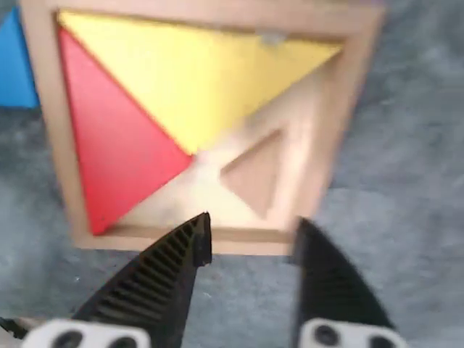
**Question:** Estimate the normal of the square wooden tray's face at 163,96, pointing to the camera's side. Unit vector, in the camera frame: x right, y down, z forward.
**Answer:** (0.01, 0.54, -0.84)

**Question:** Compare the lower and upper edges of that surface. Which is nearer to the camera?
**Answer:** upper

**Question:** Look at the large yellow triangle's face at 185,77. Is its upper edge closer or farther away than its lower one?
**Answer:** closer

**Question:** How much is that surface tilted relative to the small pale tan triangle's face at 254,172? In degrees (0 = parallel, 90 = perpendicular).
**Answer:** 5°

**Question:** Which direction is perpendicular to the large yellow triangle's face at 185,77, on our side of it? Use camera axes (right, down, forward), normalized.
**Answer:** (0.01, 0.53, -0.85)

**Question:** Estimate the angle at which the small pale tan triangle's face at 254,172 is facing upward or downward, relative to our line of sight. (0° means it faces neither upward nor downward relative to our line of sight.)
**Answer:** 28° down

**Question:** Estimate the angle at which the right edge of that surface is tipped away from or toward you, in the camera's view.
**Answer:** 0°

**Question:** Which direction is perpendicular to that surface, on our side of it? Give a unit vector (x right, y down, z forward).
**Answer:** (-0.07, 0.48, -0.87)

